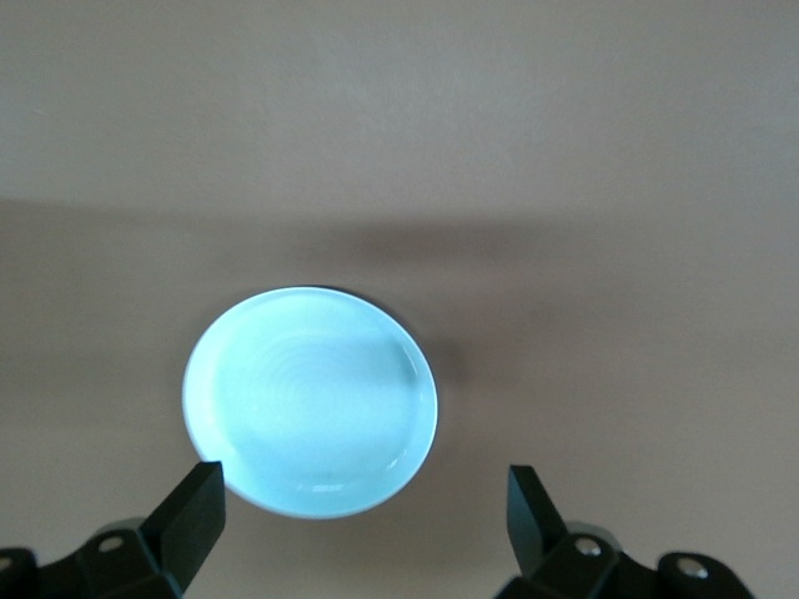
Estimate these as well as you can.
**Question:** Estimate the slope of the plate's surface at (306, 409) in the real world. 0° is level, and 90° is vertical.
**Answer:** 0 deg

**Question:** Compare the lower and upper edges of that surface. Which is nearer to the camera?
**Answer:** upper

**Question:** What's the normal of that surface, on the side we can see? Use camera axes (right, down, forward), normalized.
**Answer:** [-0.03, 0.25, -0.97]

